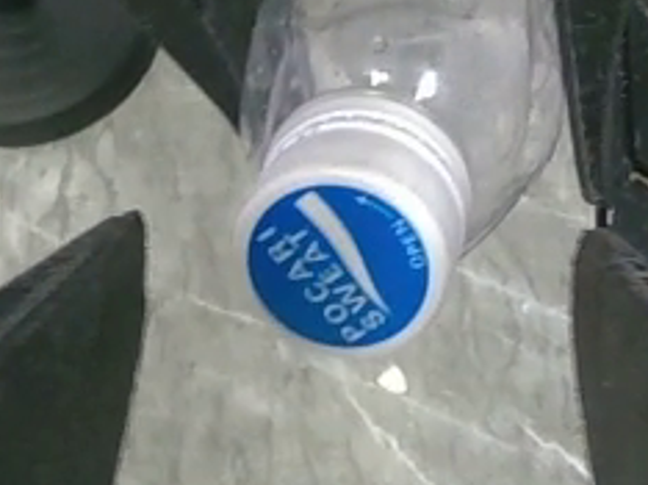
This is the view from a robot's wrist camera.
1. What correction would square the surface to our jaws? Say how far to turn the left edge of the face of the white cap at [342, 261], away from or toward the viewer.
turn it 7 degrees toward the viewer
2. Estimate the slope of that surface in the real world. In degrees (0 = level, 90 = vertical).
47 degrees
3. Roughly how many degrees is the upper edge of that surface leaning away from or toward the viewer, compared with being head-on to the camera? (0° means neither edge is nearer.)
28 degrees toward
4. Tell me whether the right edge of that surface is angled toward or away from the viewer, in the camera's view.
toward
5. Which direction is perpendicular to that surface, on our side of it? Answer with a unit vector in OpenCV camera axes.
x=-0.20, y=0.45, z=-0.87
